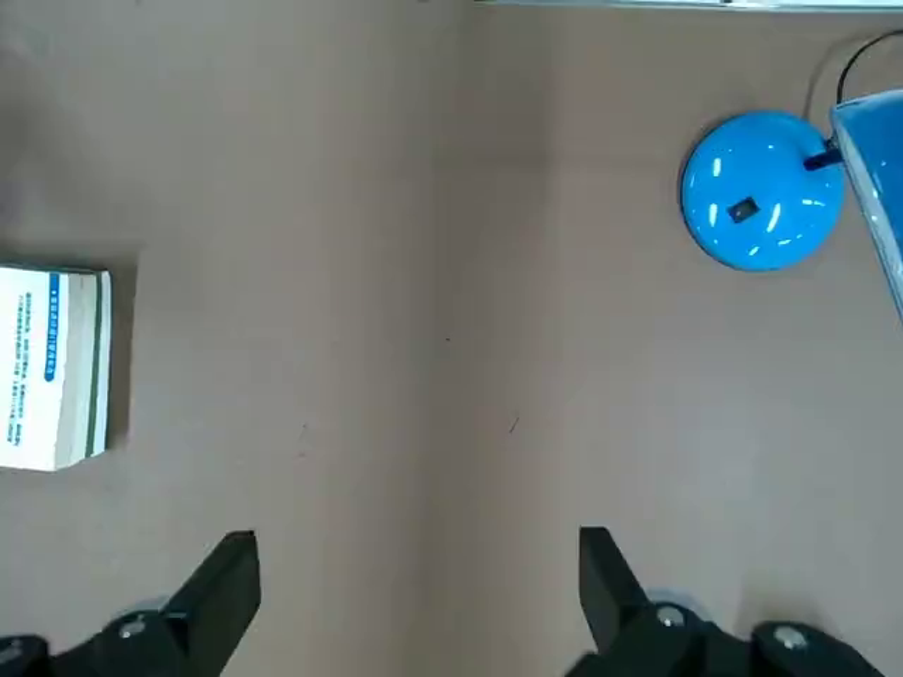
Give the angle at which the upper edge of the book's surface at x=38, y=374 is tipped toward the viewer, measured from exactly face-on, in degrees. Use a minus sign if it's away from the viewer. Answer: 5
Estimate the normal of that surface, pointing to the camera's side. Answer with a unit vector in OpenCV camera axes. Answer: (0.08, 0.02, -1.00)
